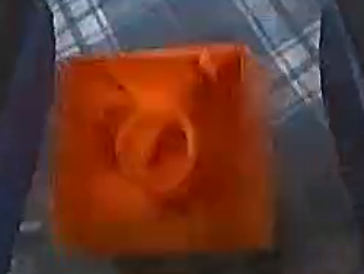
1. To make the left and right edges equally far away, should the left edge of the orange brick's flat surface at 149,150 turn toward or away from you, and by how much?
Turn it toward me by 19°
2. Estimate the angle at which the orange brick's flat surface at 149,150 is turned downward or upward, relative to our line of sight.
Up by 17°
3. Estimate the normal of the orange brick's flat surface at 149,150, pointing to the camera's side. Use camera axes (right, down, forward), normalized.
x=-0.28, y=-0.29, z=-0.91
